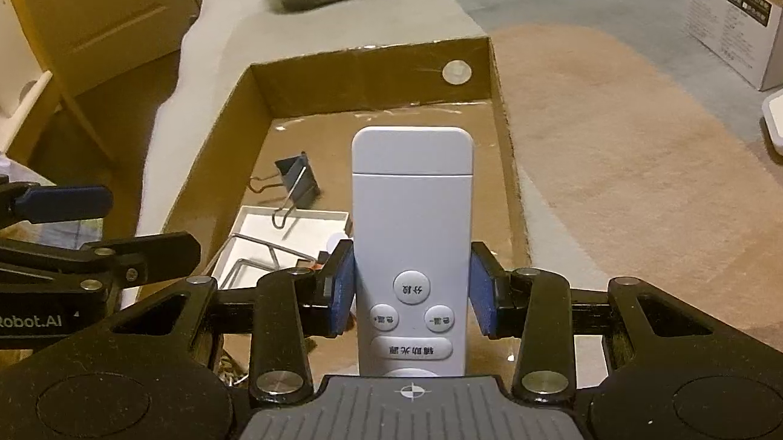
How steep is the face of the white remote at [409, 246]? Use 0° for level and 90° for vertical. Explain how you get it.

Normal (right, down, forward): x=-0.08, y=0.14, z=-0.99
Up: x=-0.19, y=-0.60, z=-0.78
Result: 46°

